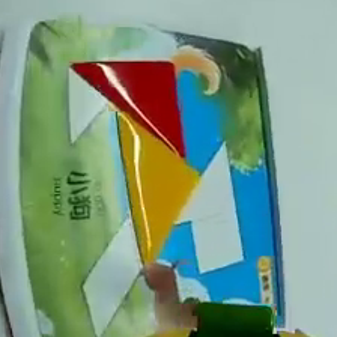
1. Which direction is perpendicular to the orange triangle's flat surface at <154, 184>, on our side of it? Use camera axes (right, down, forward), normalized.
x=0.38, y=-0.12, z=-0.92
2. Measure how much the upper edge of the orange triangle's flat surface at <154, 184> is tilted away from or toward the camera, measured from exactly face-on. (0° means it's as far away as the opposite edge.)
5° away
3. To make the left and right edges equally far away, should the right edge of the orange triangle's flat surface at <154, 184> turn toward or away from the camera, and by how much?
Turn it 20° toward the camera
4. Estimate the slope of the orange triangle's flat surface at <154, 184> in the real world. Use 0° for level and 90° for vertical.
1°
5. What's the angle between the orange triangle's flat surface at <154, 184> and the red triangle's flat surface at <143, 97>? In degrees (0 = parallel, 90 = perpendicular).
1°
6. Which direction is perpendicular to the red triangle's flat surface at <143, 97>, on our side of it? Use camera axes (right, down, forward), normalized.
x=0.37, y=-0.14, z=-0.92
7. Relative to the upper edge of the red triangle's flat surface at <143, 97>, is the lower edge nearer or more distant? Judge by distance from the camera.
Nearer
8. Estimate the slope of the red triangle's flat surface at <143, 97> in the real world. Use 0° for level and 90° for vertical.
2°
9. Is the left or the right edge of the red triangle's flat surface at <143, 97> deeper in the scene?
Right
